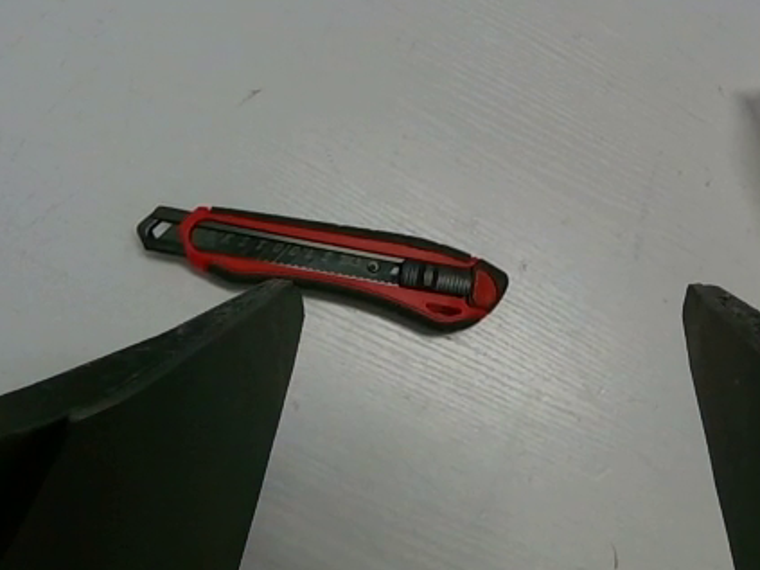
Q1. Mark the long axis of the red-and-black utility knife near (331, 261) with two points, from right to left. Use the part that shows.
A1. (504, 297) and (139, 221)

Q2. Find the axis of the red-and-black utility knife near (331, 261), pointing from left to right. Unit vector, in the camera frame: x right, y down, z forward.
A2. x=0.98, y=0.21, z=0.05

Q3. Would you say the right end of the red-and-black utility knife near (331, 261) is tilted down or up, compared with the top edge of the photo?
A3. down

